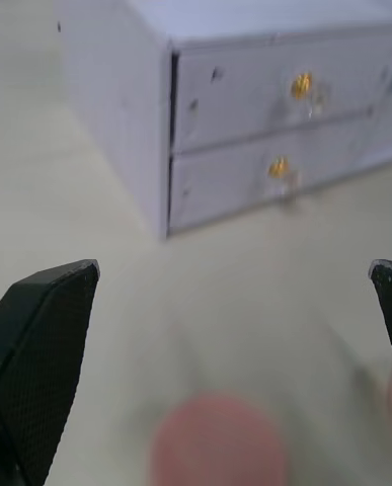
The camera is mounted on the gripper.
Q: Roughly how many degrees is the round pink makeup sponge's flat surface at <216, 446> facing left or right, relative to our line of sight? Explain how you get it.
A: Normal (right, down, forward): x=0.15, y=-0.69, z=-0.71
Result: 11° right
